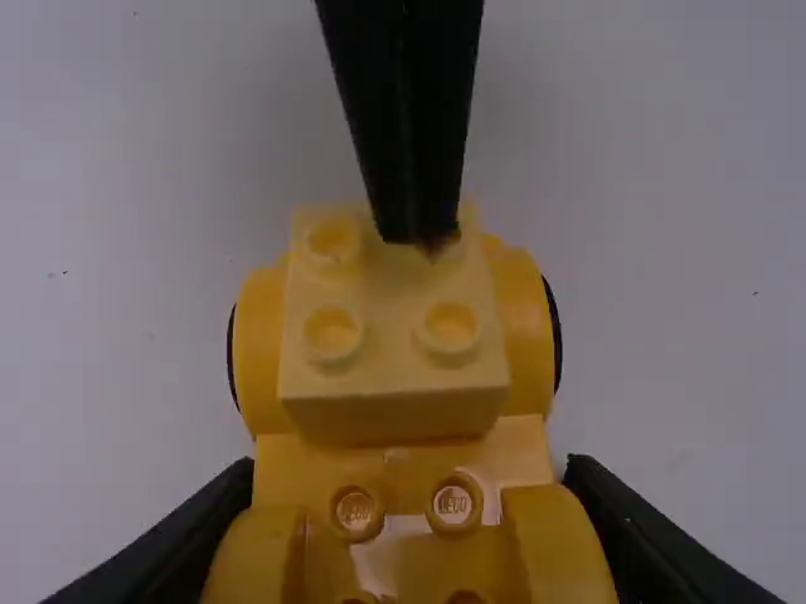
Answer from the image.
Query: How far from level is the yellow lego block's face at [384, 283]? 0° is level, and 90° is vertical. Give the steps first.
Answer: Normal (right, down, forward): (-0.04, -0.39, -0.92)
Up: (-0.04, -0.47, -0.88)
Result: 5 degrees
